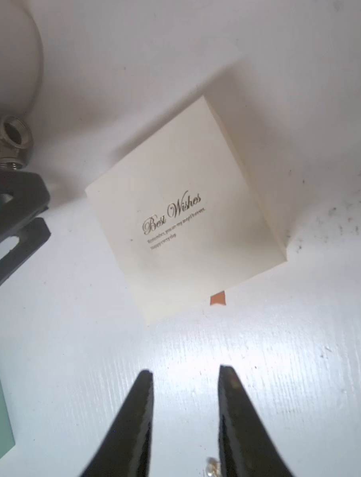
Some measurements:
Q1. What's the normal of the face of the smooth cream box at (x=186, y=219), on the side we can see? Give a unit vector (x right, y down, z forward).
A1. x=-0.30, y=0.14, z=-0.94

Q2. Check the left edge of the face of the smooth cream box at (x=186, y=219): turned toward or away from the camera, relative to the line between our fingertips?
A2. away from the camera

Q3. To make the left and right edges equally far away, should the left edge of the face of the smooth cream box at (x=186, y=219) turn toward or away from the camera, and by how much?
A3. turn it toward the camera by 16 deg

